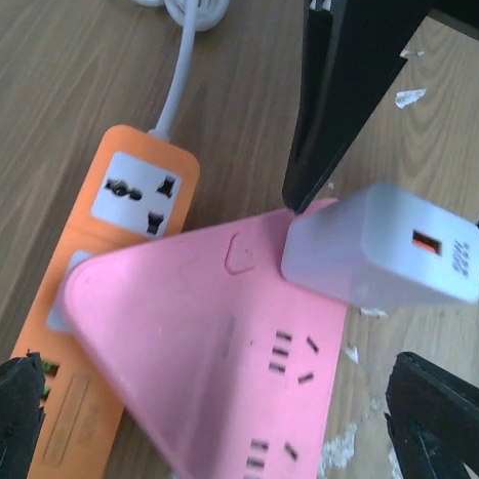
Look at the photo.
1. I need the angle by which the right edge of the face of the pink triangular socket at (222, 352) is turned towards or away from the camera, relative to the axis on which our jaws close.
away by 21°
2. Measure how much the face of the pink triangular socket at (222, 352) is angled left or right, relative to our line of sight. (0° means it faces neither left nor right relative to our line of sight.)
right by 21°
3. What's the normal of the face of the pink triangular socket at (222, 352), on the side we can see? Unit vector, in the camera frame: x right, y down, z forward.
x=0.40, y=-0.21, z=-0.89
